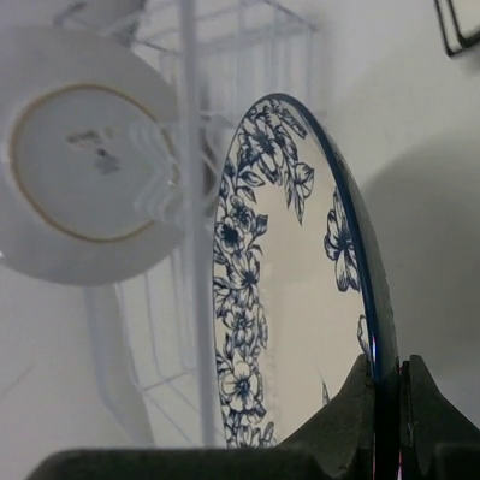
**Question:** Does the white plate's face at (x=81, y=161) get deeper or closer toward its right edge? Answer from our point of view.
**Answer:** deeper

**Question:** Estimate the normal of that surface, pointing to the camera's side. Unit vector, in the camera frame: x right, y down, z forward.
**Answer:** [0.54, 0.13, -0.83]

